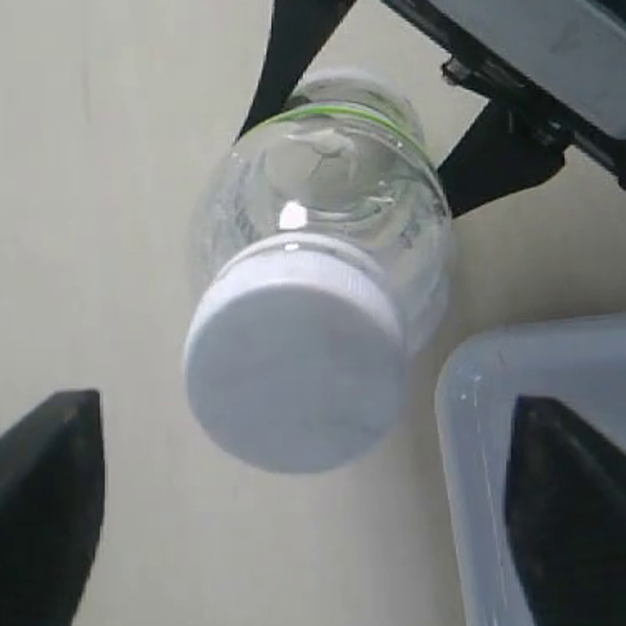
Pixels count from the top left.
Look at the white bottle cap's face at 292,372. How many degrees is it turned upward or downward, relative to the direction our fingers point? upward by 2 degrees
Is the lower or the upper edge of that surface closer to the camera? the upper edge
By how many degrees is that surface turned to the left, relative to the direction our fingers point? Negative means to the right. 3
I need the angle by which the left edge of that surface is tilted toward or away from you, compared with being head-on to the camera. away from me by 5 degrees
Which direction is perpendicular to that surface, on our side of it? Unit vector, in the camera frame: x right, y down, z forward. x=-0.05, y=0.40, z=-0.92
